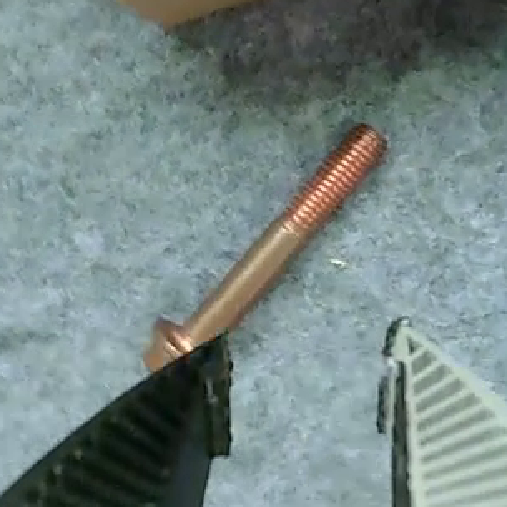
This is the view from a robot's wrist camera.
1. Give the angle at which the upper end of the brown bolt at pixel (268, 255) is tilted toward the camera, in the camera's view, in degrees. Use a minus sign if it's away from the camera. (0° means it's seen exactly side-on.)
6
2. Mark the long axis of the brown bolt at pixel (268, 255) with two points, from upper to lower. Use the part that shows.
(380, 134) and (157, 376)
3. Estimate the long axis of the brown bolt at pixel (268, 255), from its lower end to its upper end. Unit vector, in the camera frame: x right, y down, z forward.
(0.67, -0.73, -0.11)
